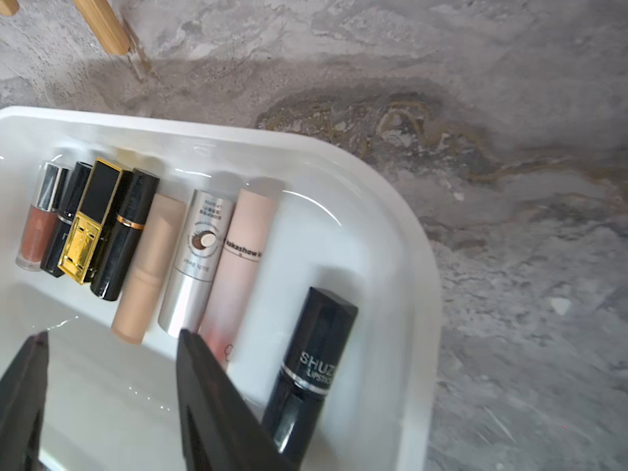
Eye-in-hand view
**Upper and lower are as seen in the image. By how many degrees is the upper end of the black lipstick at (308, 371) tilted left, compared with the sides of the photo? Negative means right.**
-20

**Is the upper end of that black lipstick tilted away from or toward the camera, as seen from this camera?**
Toward

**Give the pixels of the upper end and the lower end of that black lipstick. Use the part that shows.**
(337, 295) and (277, 455)

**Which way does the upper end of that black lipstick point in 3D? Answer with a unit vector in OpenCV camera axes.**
[0.36, -0.93, -0.07]

